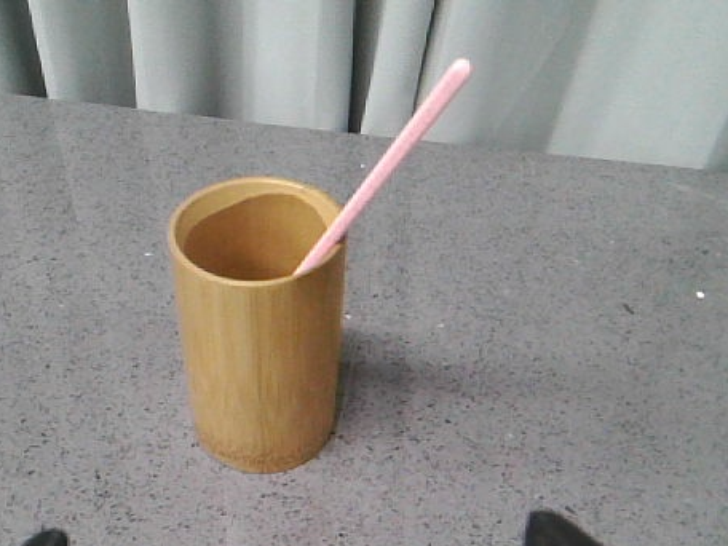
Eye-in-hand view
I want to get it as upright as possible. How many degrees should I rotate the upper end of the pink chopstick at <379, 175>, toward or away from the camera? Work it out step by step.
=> Ends: upper <468, 61>; lower <298, 278>
Axis, lower to upper (right, down, forward): (0.54, -0.62, -0.57)
Up: (0.08, -0.79, -0.61)
Result: Turn it 3° away from the camera
